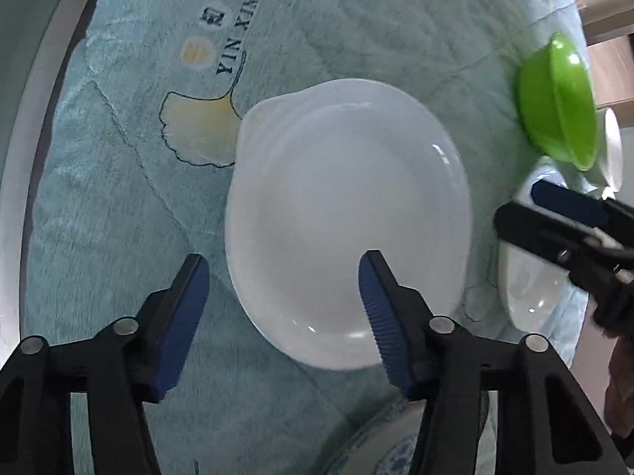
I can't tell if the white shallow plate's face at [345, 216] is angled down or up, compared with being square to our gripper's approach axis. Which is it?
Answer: up
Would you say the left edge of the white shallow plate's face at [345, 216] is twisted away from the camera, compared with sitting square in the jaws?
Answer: no
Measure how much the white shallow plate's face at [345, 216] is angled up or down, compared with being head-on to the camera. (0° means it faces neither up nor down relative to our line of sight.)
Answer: down by 6 degrees
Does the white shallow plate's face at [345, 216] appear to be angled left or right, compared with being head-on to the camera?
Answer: right
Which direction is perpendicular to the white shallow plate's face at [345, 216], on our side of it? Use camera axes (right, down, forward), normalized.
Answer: [0.44, 0.15, -0.89]
